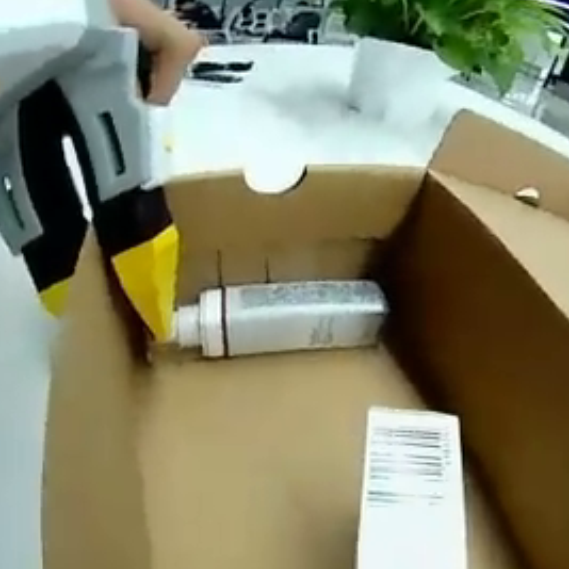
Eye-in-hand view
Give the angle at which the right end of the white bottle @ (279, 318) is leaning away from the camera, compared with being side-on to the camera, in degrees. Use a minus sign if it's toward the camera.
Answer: 6
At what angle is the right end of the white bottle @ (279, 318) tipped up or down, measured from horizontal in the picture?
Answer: Up by 4°
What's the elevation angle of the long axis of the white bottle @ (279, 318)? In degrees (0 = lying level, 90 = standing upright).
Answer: 0°
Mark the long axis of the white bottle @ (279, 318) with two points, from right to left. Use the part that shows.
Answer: (387, 313) and (172, 328)
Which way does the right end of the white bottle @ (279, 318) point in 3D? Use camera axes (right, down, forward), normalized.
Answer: (0.99, -0.04, 0.11)
